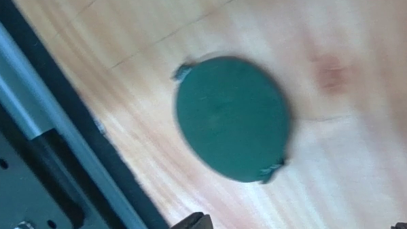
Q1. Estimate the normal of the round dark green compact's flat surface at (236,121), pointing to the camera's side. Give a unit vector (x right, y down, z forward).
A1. (-0.49, 0.34, -0.80)

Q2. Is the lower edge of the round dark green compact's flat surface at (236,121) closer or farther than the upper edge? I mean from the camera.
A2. farther

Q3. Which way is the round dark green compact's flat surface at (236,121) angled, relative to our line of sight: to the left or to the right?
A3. to the left

